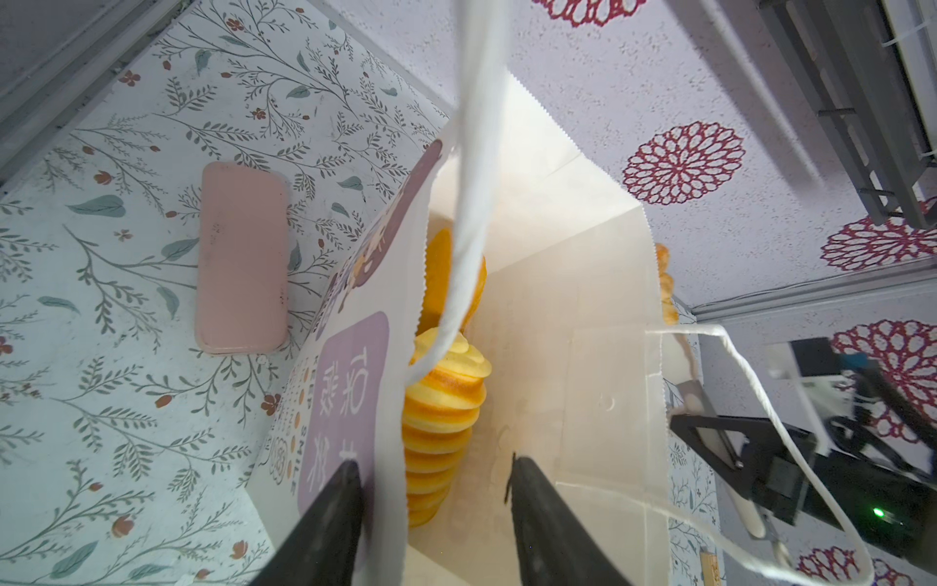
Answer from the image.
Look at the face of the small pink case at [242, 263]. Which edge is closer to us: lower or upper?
lower
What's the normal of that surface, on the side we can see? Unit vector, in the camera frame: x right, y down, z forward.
x=0.60, y=-0.24, z=-0.76
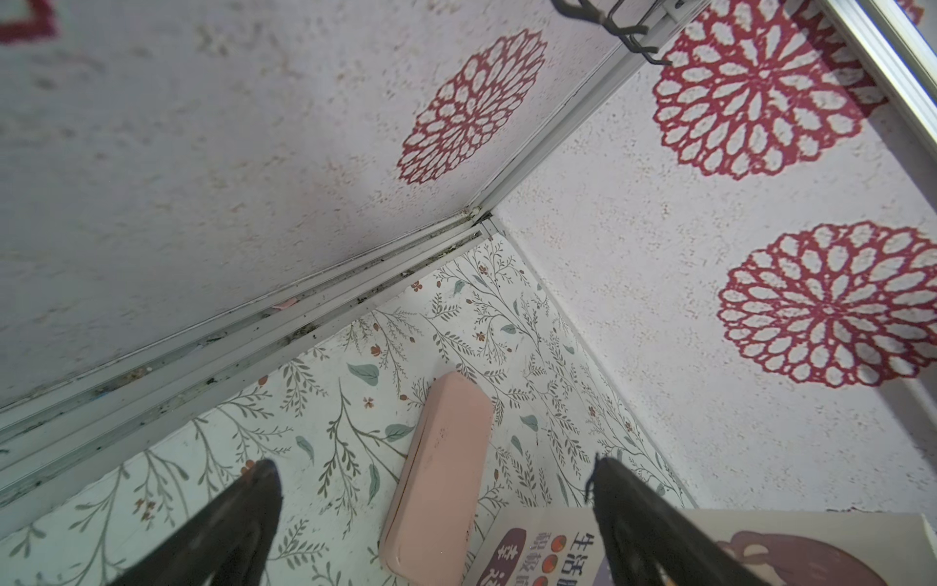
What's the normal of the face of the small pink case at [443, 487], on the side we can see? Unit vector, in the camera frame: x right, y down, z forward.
x=0.61, y=-0.42, z=-0.67
